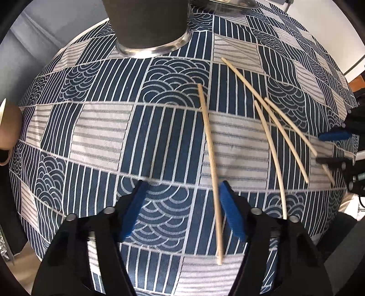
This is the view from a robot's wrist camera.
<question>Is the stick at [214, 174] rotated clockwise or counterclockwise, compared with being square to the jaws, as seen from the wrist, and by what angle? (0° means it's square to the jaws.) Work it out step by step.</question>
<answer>Ends: upper [199, 83]; lower [220, 265]
Axis, lower to upper (right, down, forward): (-0.11, -0.98, 0.18)
Fingers: (-0.01, -0.26, 0.97)
Result: 7° counterclockwise</answer>
